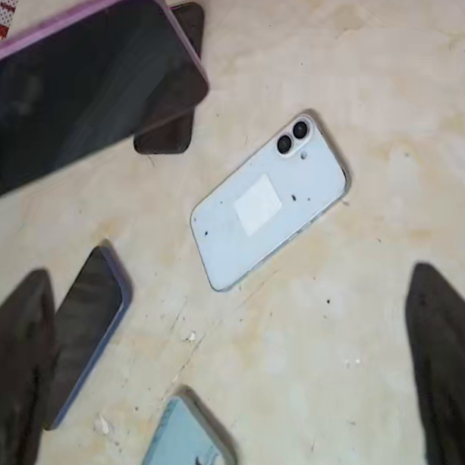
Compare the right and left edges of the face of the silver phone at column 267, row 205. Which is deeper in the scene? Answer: The left edge.
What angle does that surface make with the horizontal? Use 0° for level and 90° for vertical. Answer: 2 degrees.
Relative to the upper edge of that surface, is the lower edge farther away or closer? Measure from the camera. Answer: Closer.
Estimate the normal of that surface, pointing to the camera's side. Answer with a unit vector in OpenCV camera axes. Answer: [-0.63, -0.10, -0.77]
